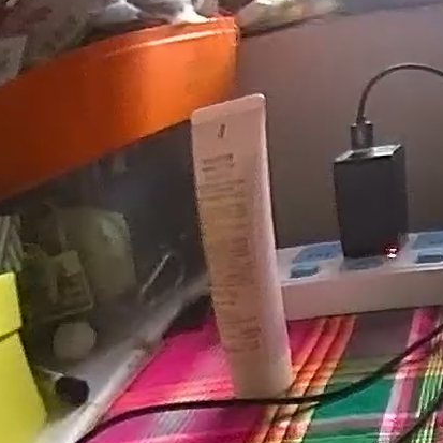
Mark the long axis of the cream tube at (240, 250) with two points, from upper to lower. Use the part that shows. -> (229, 100) and (266, 399)
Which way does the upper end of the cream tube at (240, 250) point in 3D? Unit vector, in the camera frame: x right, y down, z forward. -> x=-0.19, y=-0.98, z=-0.12
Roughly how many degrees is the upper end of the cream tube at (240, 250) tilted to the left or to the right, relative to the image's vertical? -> To the left by 7°.
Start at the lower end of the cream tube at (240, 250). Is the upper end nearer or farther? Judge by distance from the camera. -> Nearer.
